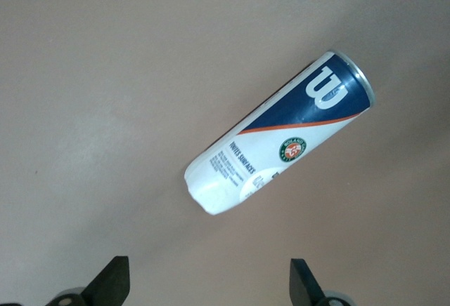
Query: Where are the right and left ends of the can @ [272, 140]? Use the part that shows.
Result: [359, 69] and [196, 202]
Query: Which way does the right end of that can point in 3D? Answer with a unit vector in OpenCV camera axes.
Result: (0.75, -0.63, -0.21)
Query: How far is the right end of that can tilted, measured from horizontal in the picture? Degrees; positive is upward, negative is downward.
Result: 39
